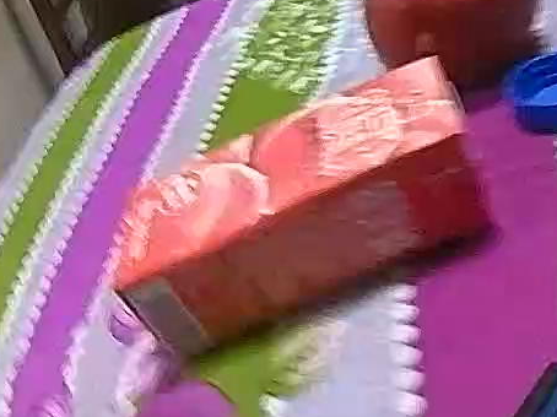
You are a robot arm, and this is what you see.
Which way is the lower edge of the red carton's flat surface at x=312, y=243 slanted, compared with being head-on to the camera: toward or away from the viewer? Away
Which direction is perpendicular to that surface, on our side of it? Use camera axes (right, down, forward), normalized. x=-0.02, y=0.51, z=-0.86
